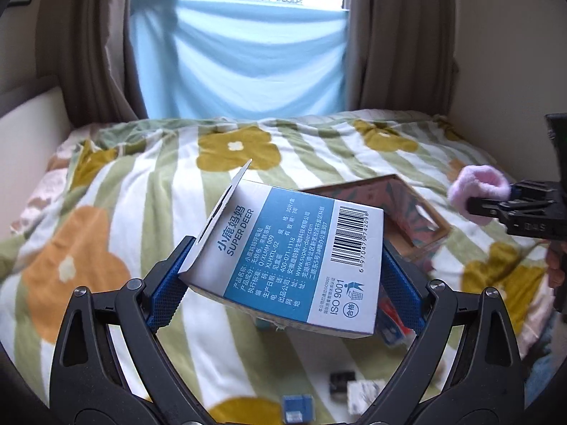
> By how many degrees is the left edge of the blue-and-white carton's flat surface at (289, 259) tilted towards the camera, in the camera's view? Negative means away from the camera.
2
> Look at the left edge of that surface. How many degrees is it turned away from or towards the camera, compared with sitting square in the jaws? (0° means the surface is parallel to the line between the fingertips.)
towards the camera by 1 deg
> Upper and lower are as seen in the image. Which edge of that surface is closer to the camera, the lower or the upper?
the lower edge
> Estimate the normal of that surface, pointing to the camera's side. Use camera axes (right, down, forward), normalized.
x=0.01, y=-0.56, z=-0.83
